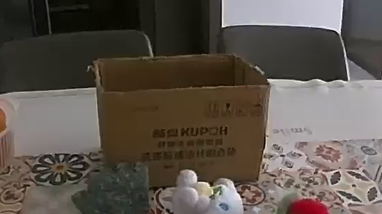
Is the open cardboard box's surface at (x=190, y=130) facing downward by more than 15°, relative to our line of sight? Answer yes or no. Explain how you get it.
Normal (right, down, forward): (0.22, 0.41, -0.88)
Result: yes

